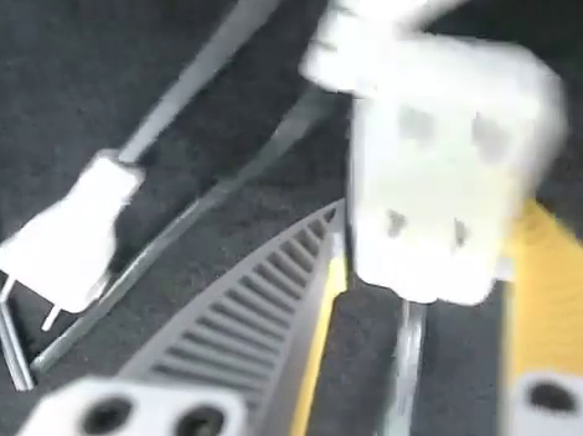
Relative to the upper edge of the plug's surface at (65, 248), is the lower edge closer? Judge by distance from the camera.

No

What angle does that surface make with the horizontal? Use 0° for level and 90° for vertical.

10 degrees

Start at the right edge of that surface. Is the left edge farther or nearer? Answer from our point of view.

Farther

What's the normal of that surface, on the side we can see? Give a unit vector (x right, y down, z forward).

x=-0.27, y=0.39, z=-0.88

